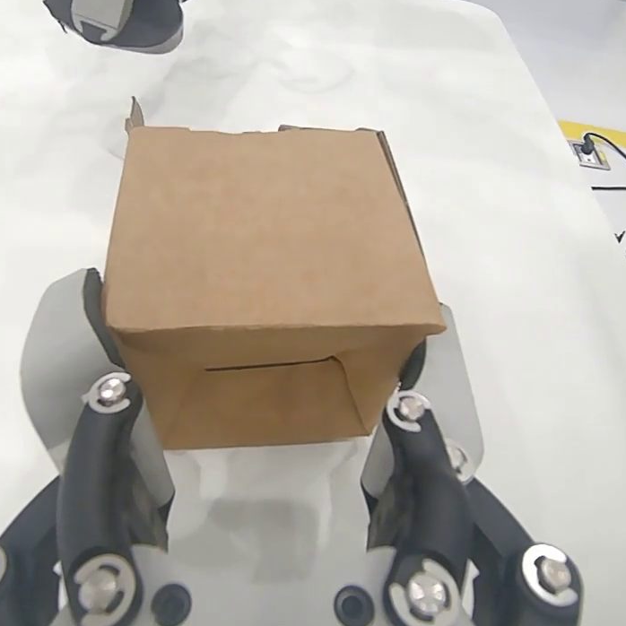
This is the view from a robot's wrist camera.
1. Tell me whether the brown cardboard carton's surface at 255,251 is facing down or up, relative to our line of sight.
Up
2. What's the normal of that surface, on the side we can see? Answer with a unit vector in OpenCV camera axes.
x=0.13, y=-0.55, z=-0.82
